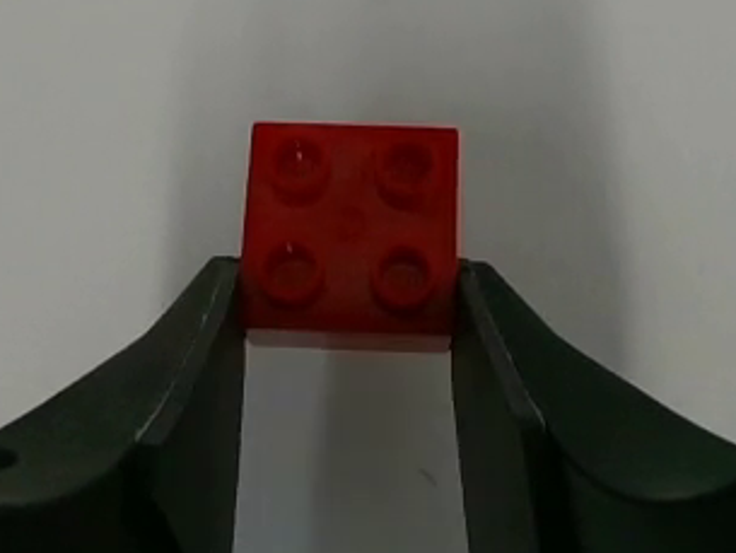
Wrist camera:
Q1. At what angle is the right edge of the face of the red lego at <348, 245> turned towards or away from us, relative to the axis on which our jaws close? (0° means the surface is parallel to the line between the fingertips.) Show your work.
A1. Normal (right, down, forward): [-0.03, -0.14, -0.99]
Line between the fingertips: [1.00, -0.01, 0.01]
Result: 2° towards.

